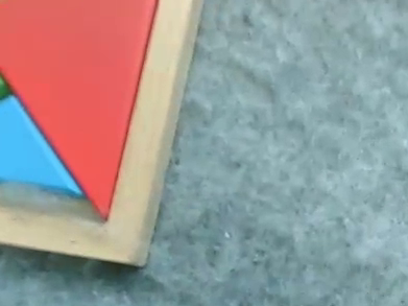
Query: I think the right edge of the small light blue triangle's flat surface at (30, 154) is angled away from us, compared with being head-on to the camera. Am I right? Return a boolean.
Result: false
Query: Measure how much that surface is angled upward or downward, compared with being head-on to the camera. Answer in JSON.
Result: {"direction": "up", "degrees": 20}
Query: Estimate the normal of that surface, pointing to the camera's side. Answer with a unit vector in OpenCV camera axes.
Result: [-0.20, -0.33, -0.92]
